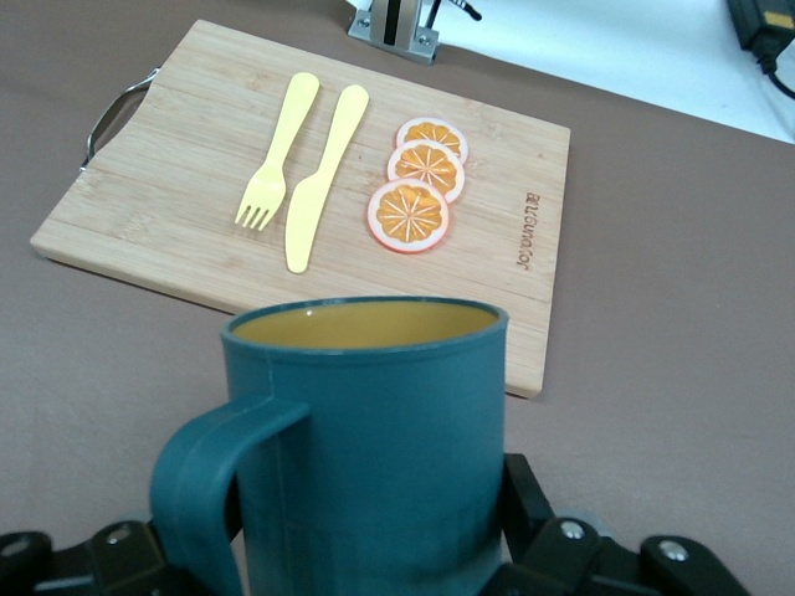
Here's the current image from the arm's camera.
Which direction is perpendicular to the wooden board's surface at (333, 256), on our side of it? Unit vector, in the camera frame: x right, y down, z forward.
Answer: x=0.13, y=-0.45, z=-0.89
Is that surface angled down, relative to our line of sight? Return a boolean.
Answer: false
